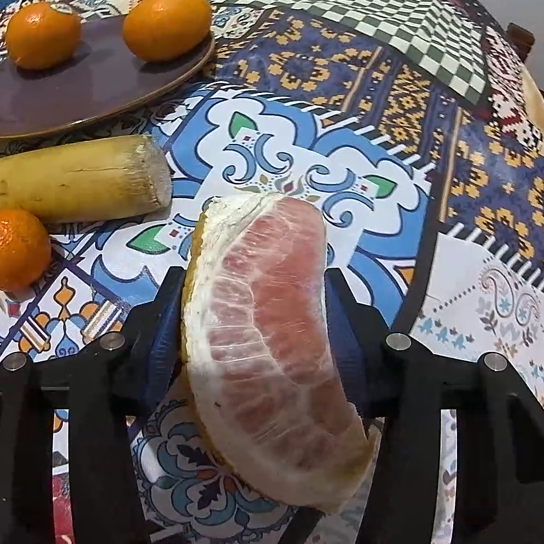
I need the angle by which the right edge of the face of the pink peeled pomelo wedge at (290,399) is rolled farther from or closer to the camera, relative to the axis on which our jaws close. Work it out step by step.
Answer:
Normal (right, down, forward): (0.22, -0.33, -0.92)
Line between the fingertips: (1.00, 0.00, 0.06)
Result: farther by 9 degrees
